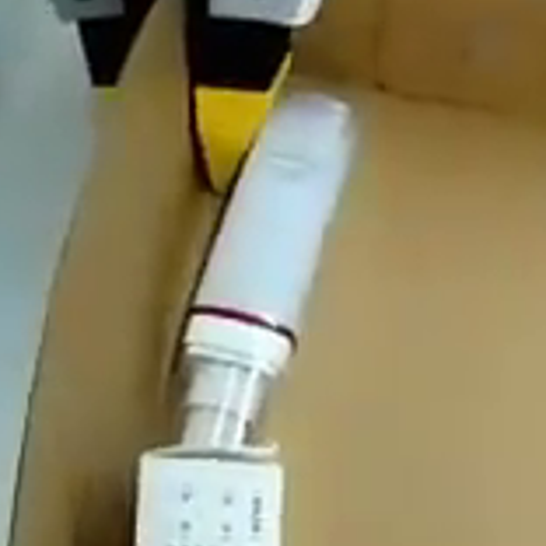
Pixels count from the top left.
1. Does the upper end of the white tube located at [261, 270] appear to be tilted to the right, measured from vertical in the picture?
yes
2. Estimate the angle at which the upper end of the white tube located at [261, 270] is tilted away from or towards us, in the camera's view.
24 degrees away
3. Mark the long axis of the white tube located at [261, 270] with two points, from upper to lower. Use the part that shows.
[325, 95] and [204, 449]
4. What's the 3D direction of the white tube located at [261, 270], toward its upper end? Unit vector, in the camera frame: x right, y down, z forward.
(0.28, -0.88, 0.38)
